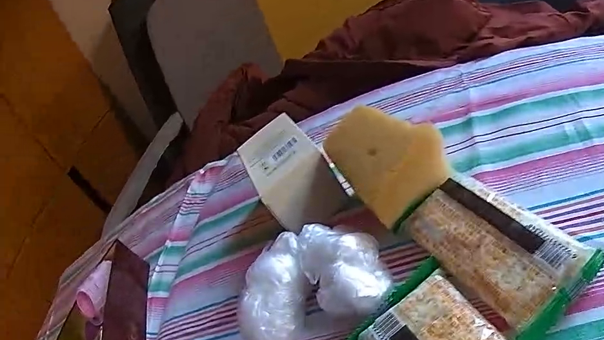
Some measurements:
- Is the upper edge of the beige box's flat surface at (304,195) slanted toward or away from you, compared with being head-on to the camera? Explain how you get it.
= Normal (right, down, forward): x=0.25, y=0.36, z=-0.90
Result: Toward me
